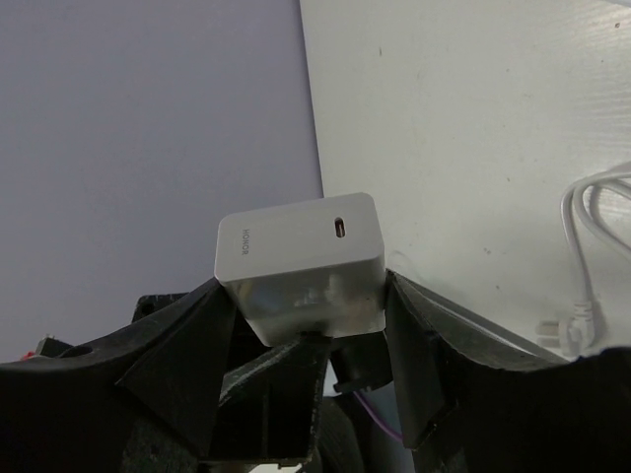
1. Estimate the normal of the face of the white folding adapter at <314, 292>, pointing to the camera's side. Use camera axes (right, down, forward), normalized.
[0.04, 0.77, -0.63]
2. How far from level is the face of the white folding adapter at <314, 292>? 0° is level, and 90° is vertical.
67°
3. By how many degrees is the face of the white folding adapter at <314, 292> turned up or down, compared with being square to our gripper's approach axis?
0°
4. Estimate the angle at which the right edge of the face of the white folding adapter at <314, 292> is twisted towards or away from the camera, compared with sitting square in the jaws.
Away by 4°
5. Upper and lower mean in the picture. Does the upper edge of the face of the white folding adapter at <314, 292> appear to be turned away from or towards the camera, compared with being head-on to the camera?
Towards
